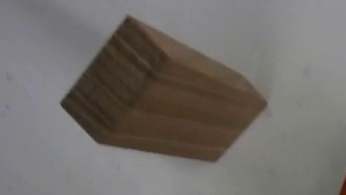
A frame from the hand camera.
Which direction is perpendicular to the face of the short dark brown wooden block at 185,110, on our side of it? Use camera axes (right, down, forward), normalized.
(0.59, 0.65, -0.48)
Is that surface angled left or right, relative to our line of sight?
right
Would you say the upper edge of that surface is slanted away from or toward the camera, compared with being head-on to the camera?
toward
